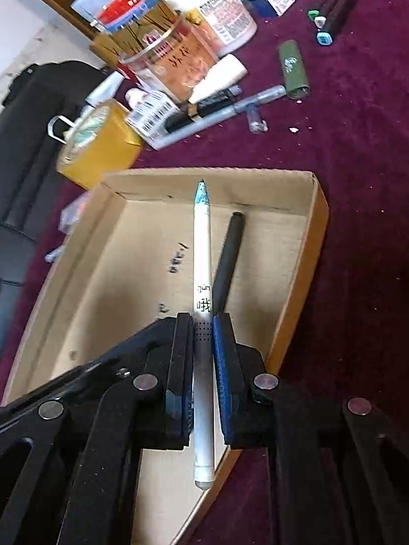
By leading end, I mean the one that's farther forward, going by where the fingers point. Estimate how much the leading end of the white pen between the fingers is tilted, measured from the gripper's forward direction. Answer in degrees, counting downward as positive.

-38

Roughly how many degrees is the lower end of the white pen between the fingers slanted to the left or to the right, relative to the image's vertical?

1° to the right

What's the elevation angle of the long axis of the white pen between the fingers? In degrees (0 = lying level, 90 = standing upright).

7°

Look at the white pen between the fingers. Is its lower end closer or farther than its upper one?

closer

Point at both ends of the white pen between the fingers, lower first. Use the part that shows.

<204, 489> and <201, 181>

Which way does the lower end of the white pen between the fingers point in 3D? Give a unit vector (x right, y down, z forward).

x=0.02, y=0.85, z=-0.52

